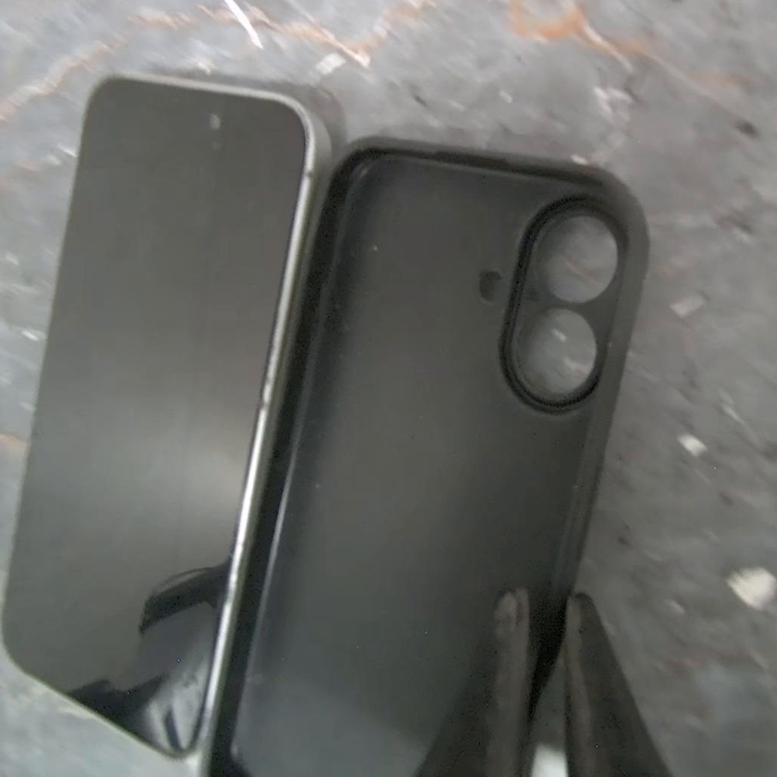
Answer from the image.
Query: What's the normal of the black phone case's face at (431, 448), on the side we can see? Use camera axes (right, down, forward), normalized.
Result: (-0.50, 0.08, -0.86)
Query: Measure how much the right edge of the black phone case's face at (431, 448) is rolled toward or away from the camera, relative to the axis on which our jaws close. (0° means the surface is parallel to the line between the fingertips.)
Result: toward by 12 degrees
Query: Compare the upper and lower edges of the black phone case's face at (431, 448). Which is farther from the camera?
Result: lower
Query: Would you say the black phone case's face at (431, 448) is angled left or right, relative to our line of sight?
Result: left
